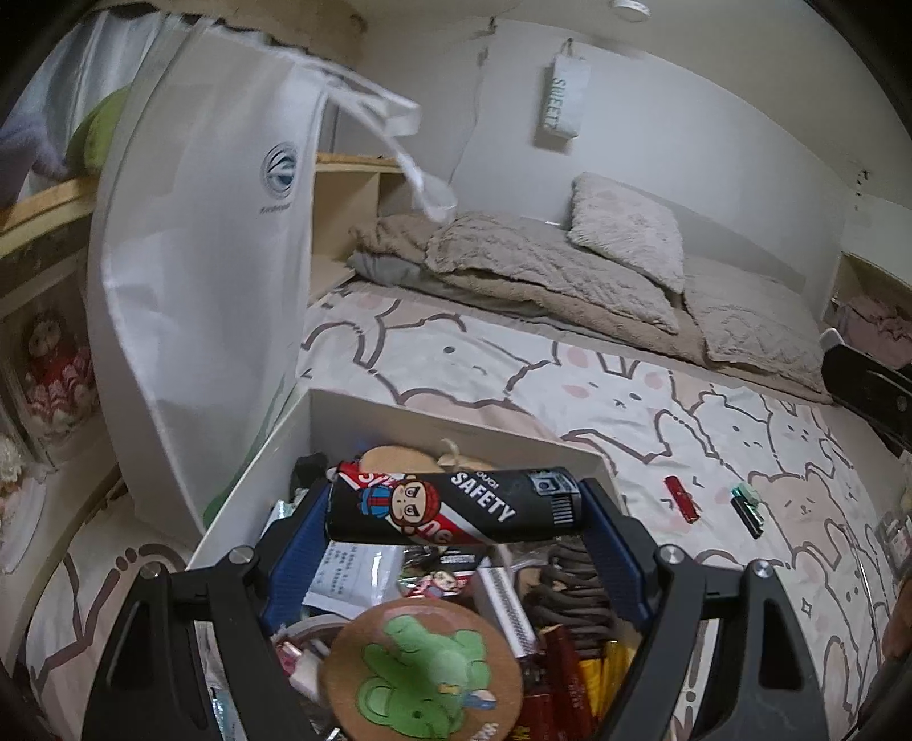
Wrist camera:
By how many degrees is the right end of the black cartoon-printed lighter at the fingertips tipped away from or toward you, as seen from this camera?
0°
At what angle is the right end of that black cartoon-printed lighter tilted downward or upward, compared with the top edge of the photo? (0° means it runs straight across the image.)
up by 2°
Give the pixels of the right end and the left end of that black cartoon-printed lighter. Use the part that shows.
(584, 498) and (325, 509)
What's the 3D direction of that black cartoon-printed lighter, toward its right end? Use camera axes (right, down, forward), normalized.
[1.00, -0.04, 0.02]
